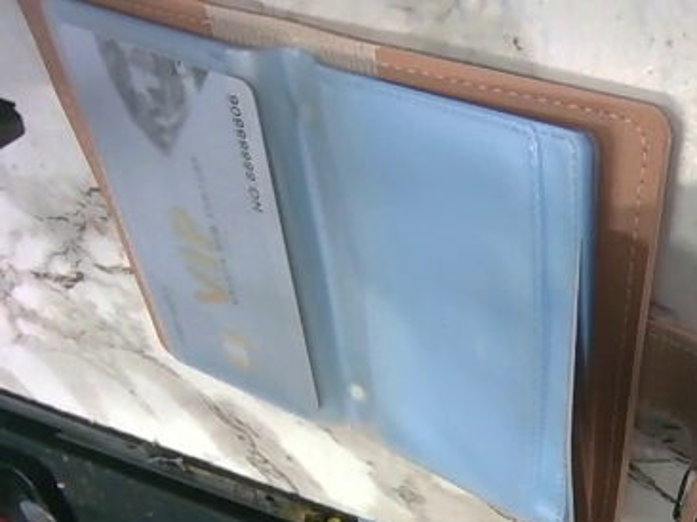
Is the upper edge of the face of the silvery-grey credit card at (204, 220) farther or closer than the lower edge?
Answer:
Closer
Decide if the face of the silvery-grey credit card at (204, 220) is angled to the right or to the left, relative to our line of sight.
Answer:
Left
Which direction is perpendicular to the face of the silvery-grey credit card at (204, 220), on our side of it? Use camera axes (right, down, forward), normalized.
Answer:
(-0.66, 0.43, -0.62)
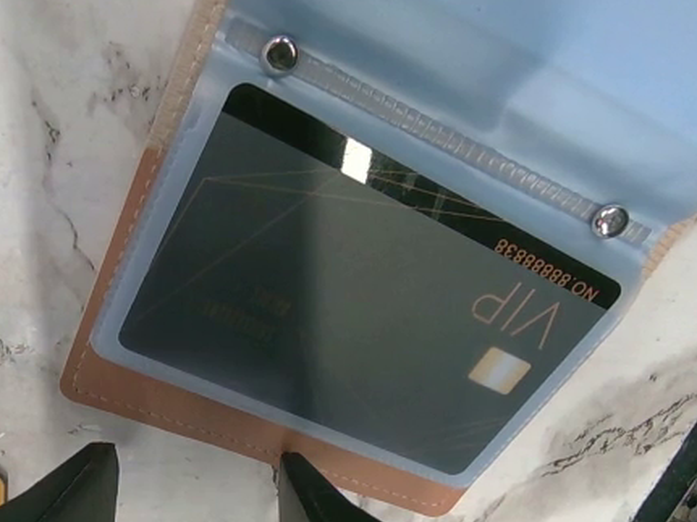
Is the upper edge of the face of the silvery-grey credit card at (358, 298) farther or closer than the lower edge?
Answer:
Closer
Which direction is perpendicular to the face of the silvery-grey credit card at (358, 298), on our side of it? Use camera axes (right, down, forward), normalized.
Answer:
(0.20, 0.38, -0.90)
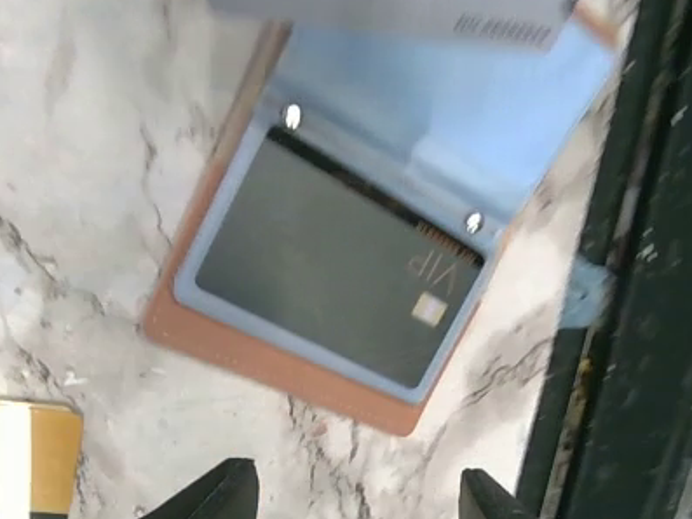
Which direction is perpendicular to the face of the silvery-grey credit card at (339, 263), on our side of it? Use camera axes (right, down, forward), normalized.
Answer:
(0.31, 0.14, -0.94)
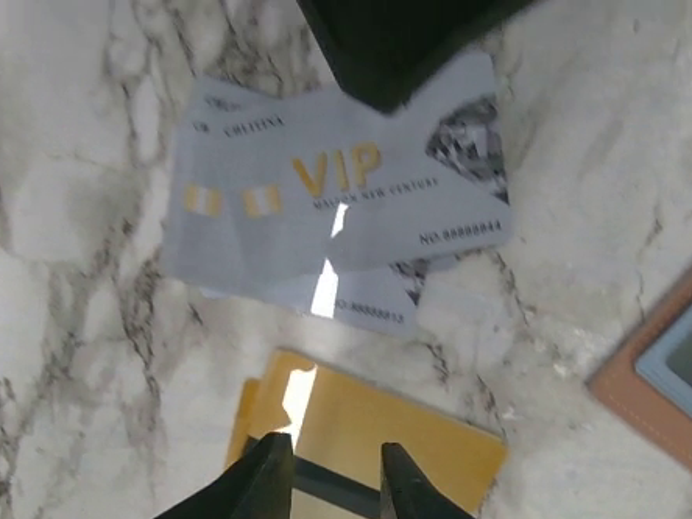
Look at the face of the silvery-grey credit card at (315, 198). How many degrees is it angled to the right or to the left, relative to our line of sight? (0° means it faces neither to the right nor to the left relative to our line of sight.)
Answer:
10° left
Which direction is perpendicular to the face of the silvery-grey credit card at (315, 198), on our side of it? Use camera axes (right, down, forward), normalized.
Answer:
(-0.13, 0.12, -0.98)
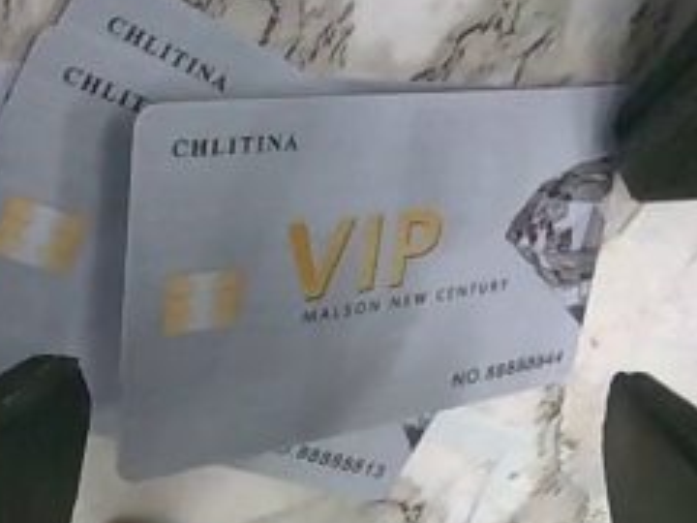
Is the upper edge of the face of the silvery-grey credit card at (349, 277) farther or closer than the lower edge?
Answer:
Closer
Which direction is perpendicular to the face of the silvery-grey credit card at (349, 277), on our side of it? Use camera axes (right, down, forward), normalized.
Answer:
(0.40, 0.42, -0.81)
